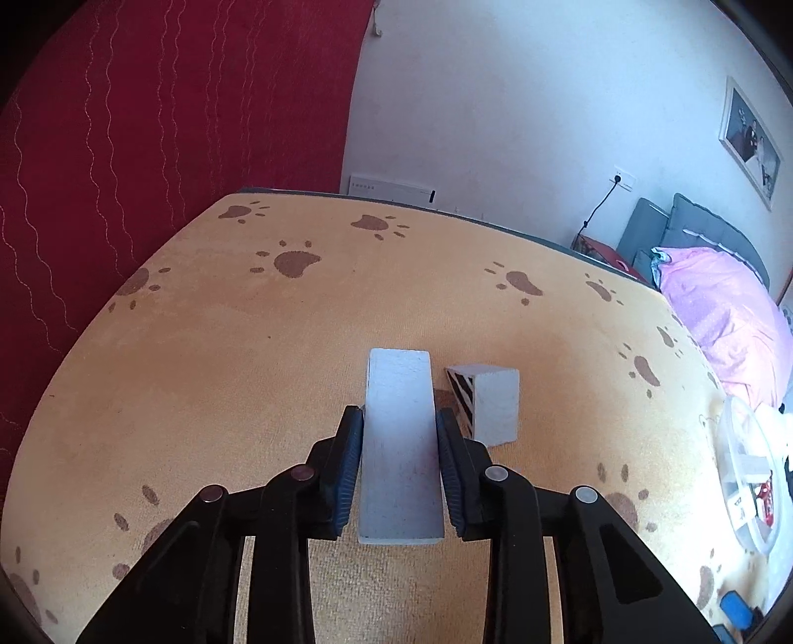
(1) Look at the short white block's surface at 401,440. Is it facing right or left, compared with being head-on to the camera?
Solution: Right
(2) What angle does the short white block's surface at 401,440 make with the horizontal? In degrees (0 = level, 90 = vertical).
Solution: 5 deg
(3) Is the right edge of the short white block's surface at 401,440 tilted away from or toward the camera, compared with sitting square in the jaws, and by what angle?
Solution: Away from the camera by 6 deg
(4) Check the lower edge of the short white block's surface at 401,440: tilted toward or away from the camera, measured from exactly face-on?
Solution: Toward the camera
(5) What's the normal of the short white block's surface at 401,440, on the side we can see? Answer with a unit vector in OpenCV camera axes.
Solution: [0.12, -0.69, -0.71]
